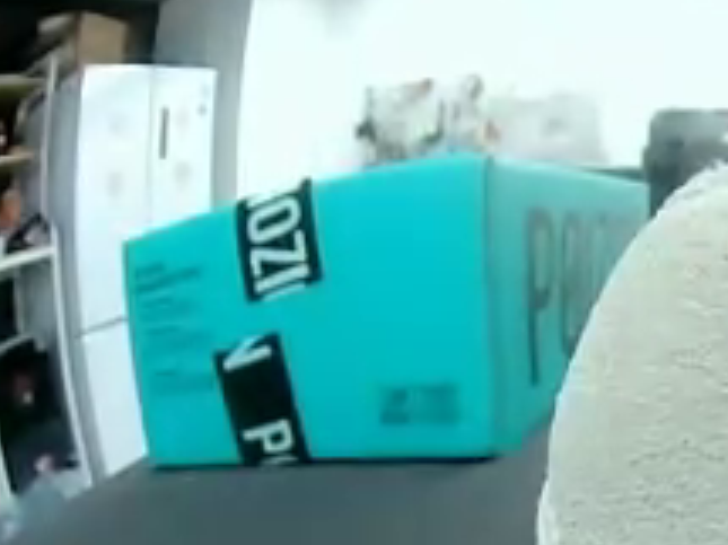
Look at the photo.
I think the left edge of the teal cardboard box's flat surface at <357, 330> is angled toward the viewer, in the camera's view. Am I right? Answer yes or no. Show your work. Normal (right, down, forward): [-0.52, 0.10, -0.85]
Result: No
